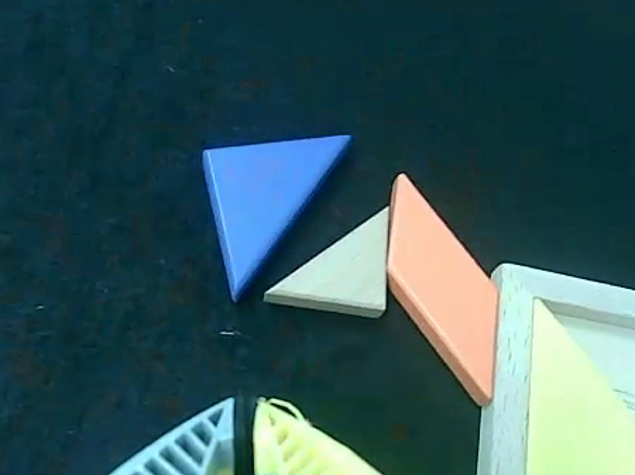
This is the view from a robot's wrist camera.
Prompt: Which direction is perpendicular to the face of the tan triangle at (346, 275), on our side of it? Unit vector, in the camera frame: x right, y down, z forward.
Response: (0.16, -0.45, -0.88)

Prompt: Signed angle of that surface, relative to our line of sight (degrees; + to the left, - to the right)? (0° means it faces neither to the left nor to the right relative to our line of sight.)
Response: -12

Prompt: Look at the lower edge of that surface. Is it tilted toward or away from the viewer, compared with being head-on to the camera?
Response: toward the viewer

